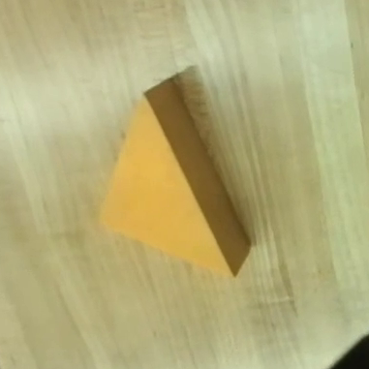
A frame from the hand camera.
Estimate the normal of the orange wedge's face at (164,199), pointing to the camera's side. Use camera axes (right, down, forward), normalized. [-0.29, 0.33, -0.90]
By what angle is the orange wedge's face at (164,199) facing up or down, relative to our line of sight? 21° down
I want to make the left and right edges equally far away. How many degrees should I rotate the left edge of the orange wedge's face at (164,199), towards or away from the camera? turn it 19° towards the camera
